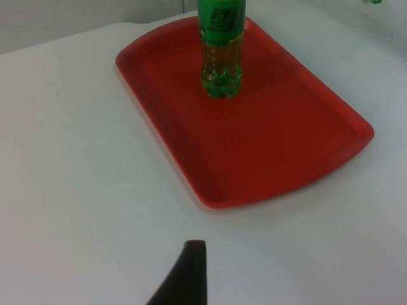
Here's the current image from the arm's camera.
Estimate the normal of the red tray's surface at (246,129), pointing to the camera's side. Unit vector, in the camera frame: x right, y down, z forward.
x=-0.03, y=-0.66, z=-0.75
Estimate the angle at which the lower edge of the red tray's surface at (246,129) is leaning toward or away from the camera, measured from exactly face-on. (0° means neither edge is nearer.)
Toward the camera by 45°
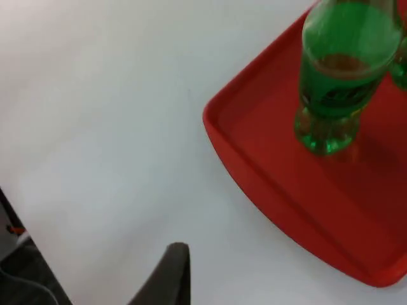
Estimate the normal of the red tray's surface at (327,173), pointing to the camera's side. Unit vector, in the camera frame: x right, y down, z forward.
x=-0.18, y=-0.32, z=-0.93
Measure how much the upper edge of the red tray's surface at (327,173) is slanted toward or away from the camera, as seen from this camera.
Away from the camera by 16°
